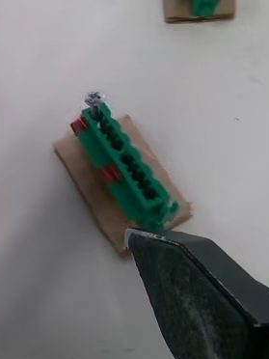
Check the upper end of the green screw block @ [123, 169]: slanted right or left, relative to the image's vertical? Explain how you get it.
Ends: upper [83, 110]; lower [163, 229]
Result: Left.
